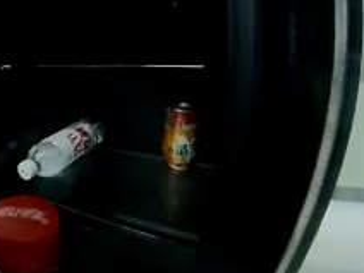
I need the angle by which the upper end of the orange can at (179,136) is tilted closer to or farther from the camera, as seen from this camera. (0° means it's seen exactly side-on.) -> 18 degrees closer
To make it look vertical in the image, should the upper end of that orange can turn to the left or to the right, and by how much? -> turn it 4 degrees left
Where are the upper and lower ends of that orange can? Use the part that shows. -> (181,102) and (176,170)
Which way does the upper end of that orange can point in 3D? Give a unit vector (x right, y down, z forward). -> x=0.07, y=-0.95, z=-0.31
